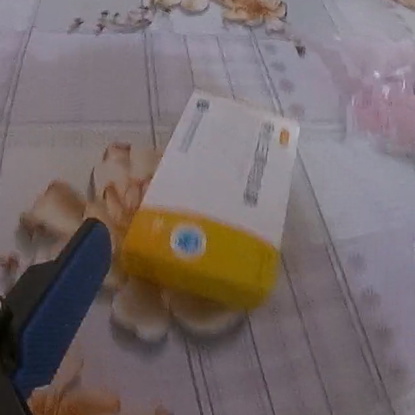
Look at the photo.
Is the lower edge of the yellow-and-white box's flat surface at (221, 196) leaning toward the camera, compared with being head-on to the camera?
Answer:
Yes.
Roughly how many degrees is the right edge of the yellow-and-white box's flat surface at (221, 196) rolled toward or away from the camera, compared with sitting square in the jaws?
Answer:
14 degrees away.
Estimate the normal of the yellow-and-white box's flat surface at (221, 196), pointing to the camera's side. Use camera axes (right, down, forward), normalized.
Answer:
[0.16, -0.50, -0.85]
